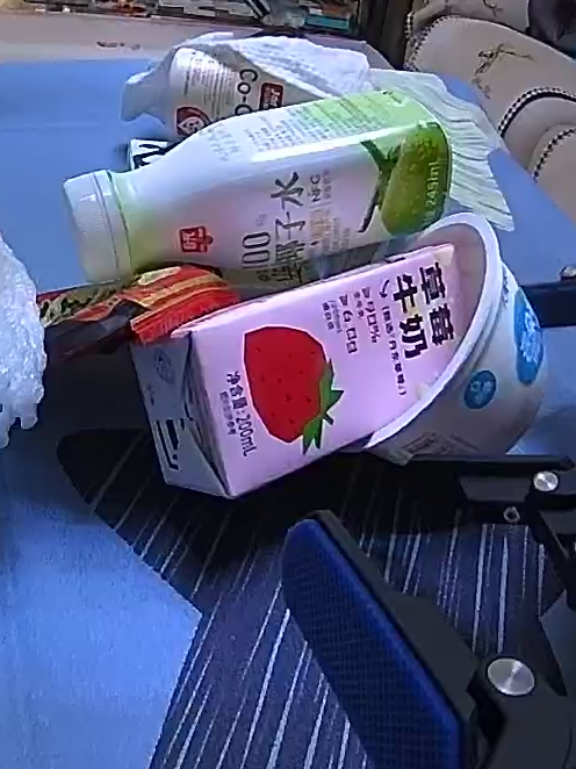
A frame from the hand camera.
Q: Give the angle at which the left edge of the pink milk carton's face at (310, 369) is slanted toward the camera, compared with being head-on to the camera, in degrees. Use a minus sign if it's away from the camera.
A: 33
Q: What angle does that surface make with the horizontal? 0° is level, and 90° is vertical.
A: 42 degrees.
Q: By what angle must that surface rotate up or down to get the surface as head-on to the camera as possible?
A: Turn it down by 3 degrees.
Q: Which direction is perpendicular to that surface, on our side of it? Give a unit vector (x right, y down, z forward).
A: [0.52, -0.03, -0.86]
